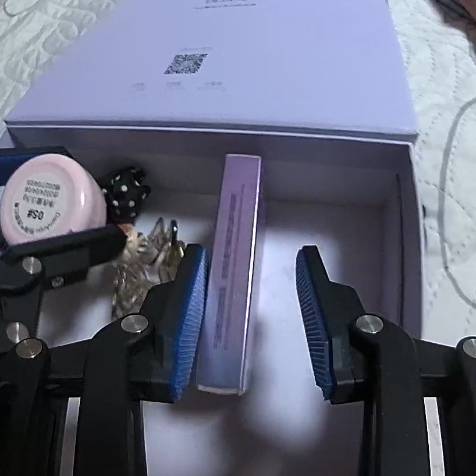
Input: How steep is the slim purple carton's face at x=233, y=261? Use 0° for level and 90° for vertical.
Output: 5°
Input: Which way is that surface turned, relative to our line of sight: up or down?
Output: up
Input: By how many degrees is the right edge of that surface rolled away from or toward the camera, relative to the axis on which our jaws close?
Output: toward the camera by 2°
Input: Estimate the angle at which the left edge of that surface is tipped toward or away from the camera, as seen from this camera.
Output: away from the camera by 5°
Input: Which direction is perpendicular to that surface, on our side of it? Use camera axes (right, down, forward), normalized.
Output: (-0.07, -0.35, -0.93)
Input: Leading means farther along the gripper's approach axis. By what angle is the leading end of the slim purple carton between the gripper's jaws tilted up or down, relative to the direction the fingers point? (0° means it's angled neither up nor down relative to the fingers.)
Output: up by 43°
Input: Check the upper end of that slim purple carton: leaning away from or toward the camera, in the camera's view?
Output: away from the camera
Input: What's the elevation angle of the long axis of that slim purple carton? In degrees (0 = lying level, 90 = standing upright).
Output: 1°
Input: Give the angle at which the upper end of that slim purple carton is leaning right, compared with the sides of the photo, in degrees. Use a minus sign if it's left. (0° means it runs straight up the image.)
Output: 6
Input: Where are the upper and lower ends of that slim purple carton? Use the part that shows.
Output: x=244, y=154 and x=220, y=393
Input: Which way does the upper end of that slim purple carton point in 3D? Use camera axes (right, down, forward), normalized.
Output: (0.09, -0.94, 0.34)
